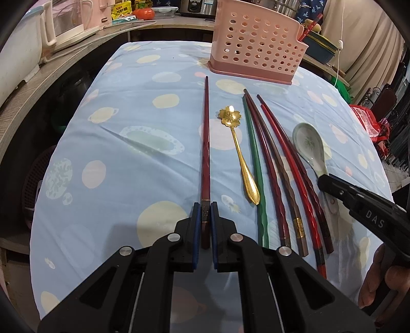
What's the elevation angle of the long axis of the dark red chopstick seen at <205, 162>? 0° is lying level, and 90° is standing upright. 0 degrees
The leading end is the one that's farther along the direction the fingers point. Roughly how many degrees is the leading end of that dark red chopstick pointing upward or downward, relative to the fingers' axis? 45 degrees up
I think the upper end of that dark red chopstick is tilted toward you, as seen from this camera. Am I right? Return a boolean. False
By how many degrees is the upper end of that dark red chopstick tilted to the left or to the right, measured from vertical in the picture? 0 degrees
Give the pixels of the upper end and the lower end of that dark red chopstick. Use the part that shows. <206, 76> and <205, 249>
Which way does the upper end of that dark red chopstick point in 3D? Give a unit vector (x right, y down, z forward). (0.01, -0.87, 0.50)
